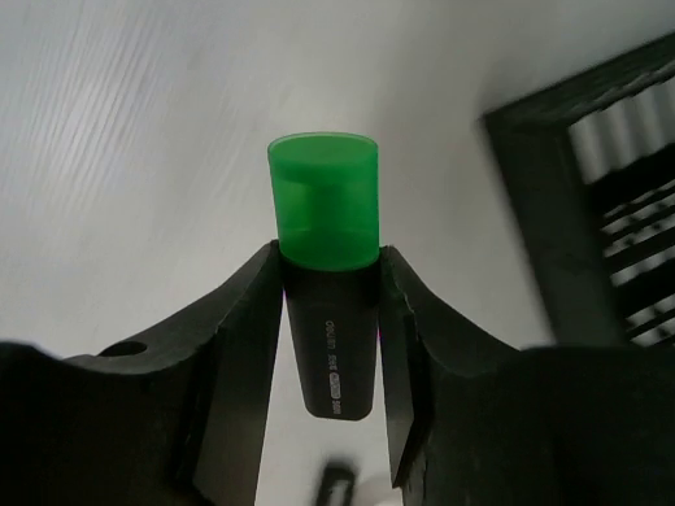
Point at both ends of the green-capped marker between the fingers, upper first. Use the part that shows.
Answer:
<320, 132> and <340, 420>
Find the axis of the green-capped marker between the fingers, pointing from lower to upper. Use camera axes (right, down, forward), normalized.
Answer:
(-0.05, -0.83, -0.56)
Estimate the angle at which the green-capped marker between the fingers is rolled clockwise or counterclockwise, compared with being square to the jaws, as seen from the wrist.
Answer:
3° counterclockwise.
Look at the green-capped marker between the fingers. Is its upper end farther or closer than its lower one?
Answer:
Closer.
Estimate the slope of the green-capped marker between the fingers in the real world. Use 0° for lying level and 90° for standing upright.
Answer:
18°.
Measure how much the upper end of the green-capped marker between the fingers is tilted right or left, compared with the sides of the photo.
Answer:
4° left.
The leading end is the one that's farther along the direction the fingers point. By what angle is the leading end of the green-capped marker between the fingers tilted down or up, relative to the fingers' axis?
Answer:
68° up.
